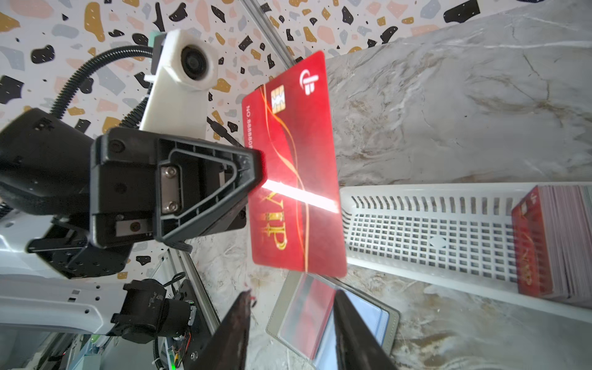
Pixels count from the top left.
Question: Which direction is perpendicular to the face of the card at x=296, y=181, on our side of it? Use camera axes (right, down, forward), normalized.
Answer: (-0.55, -0.01, -0.83)

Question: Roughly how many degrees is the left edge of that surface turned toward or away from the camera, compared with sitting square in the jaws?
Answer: away by 34°

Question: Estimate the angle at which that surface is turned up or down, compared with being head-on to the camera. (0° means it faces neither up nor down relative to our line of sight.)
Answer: up by 1°

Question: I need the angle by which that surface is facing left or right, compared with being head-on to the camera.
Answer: left by 34°

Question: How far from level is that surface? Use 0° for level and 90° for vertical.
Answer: 31°

